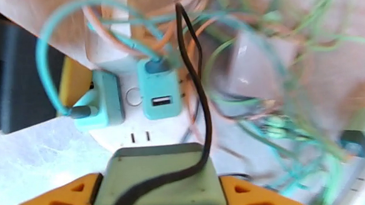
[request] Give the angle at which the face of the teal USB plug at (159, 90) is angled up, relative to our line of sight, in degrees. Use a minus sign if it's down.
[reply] -7
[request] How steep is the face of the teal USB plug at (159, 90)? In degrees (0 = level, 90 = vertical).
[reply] 11 degrees
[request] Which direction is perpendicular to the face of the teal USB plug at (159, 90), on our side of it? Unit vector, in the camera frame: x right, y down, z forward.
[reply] (0.03, 0.17, -0.99)
